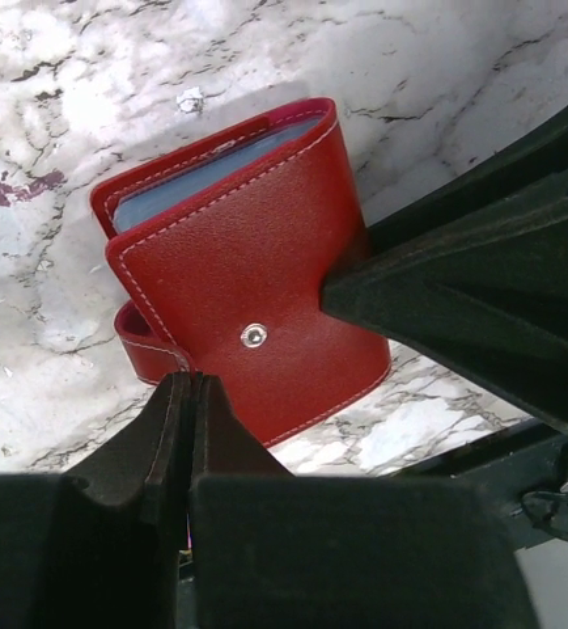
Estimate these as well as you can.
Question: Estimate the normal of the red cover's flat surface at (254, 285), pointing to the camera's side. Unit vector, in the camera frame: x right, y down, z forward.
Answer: [0.40, 0.51, -0.76]

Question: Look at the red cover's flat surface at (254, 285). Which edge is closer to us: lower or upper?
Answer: The upper edge.

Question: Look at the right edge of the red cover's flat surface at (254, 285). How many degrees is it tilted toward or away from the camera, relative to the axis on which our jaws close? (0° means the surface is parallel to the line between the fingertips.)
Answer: 18 degrees away from the camera.

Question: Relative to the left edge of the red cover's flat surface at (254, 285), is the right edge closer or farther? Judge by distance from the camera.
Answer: Farther.

